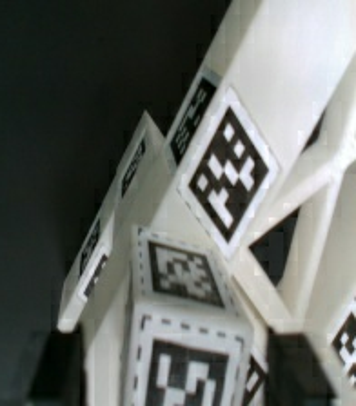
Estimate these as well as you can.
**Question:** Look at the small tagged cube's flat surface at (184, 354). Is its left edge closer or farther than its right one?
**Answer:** closer

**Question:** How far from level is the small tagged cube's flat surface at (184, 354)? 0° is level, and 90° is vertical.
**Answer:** 1°

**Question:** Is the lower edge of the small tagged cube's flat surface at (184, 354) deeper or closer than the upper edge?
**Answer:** deeper

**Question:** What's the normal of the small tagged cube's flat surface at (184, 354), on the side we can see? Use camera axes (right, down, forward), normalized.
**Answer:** x=0.17, y=0.33, z=-0.93

